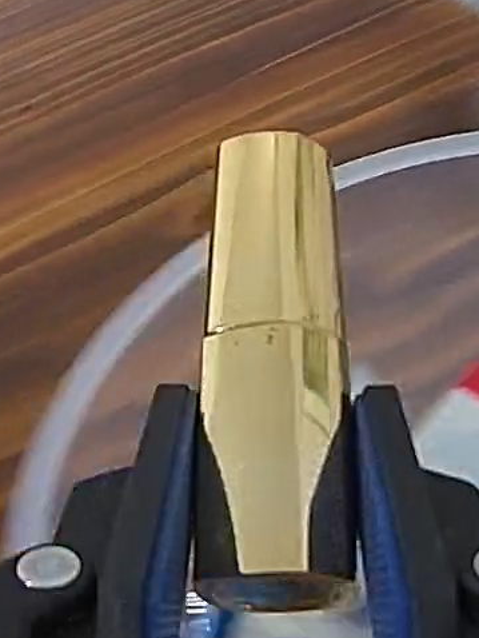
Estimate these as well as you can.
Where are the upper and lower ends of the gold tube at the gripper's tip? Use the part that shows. (272,132) and (270,608)
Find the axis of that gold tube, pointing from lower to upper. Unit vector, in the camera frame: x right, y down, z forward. x=0.03, y=-0.86, z=0.51
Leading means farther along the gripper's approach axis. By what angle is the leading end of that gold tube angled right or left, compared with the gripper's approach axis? 0°.
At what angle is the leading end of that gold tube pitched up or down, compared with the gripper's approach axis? Up by 37°.
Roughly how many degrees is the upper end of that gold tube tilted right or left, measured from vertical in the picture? 0°.
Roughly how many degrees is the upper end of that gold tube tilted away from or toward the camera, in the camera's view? Away from the camera by 29°.
